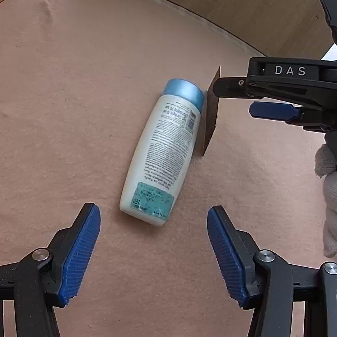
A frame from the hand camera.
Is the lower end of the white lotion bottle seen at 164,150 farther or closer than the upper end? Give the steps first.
Ends: lower 139,220; upper 187,81
Axis, upper to lower (right, down, forward): x=-0.28, y=0.85, z=-0.45
Result: Closer.
